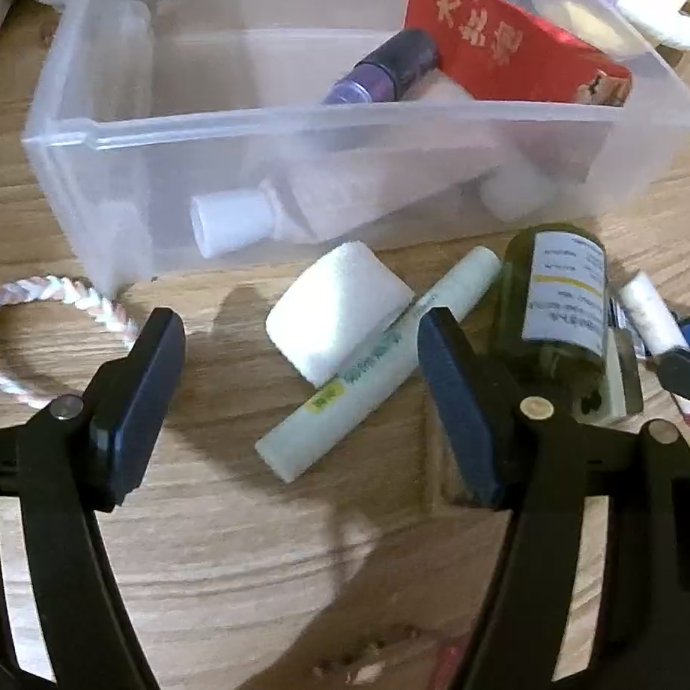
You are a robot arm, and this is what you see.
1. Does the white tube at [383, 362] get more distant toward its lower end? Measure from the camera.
No
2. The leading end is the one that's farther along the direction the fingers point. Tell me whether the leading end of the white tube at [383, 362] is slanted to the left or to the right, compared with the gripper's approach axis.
To the right
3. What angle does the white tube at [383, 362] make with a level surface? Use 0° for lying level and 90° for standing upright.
2°
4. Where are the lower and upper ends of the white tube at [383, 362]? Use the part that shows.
[271, 468] and [487, 247]
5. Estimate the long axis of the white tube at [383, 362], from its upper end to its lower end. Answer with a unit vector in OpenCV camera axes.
x=-0.67, y=0.63, z=-0.40
